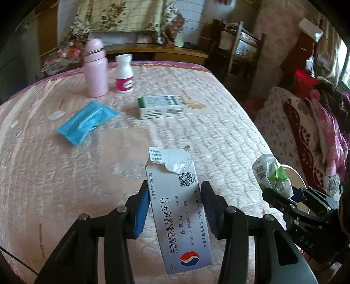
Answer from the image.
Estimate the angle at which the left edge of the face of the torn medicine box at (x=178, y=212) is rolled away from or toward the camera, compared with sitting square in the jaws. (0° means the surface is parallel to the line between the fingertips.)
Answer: Toward by 10°
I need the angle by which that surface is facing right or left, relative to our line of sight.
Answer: Right by 12°
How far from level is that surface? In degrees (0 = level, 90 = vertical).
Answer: 13°
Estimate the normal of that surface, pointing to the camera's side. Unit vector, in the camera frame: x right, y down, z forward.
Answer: (0.18, -0.46, -0.87)
